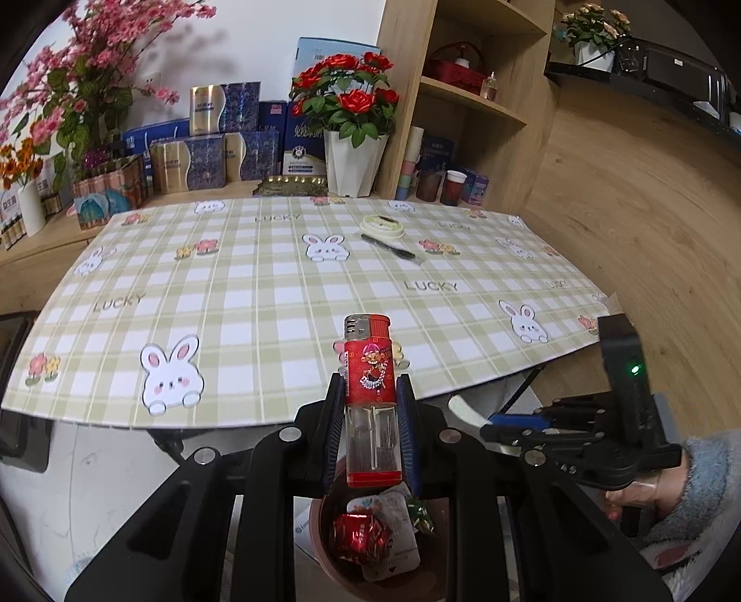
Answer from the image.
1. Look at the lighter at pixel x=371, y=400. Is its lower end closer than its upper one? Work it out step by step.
Ends: lower x=378, y=486; upper x=365, y=313
Axis, upper to lower (right, down, forward): (0.08, 0.84, -0.54)
Result: yes
